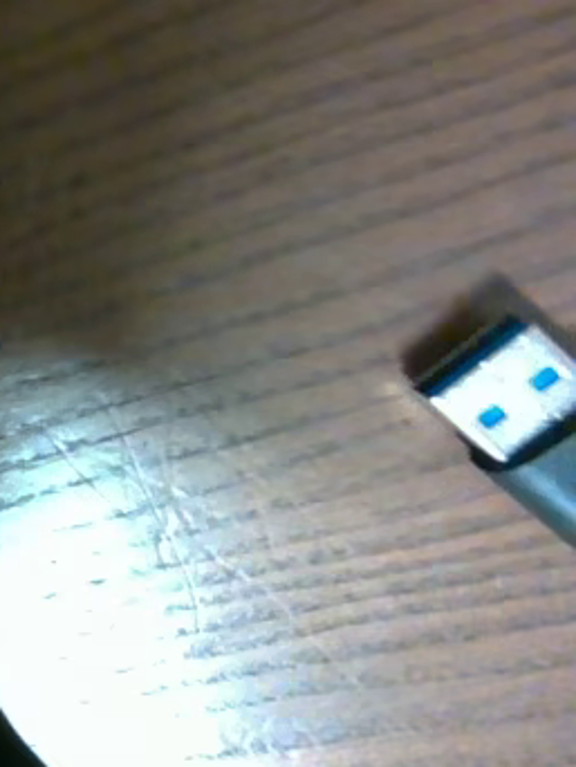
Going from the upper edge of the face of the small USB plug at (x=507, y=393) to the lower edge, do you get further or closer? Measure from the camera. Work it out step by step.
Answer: Normal (right, down, forward): [0.19, 0.35, -0.92]
Result: Further.
